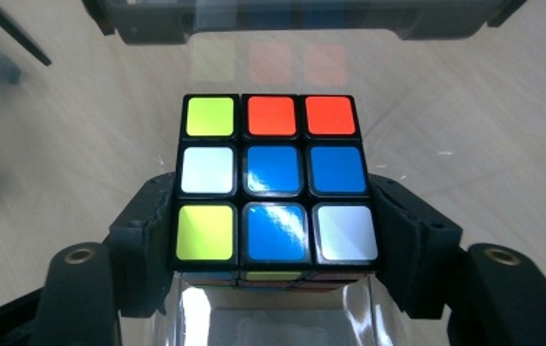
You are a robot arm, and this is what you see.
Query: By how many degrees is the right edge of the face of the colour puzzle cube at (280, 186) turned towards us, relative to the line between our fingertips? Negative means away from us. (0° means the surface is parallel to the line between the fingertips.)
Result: 0
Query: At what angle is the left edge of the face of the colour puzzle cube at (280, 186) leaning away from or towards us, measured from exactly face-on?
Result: towards us by 7°
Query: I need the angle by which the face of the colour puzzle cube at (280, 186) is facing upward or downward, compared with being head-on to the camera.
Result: upward by 20°
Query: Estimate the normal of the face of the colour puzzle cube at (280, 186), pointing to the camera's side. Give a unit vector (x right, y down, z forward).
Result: (0.10, -0.37, -0.92)
